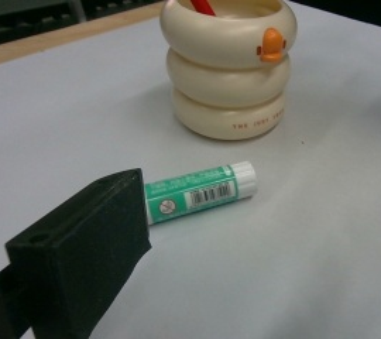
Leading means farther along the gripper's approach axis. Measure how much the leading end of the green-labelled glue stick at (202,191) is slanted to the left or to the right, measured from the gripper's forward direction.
right by 65°

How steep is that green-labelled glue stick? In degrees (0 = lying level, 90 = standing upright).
0°

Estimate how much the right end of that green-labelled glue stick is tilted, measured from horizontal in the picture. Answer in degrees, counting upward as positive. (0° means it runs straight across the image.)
14

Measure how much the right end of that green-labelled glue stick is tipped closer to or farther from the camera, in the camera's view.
farther by 9°

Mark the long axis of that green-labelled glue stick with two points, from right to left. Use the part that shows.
(256,177) and (144,206)

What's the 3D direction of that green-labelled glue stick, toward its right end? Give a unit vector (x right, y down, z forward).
[0.96, -0.23, 0.13]

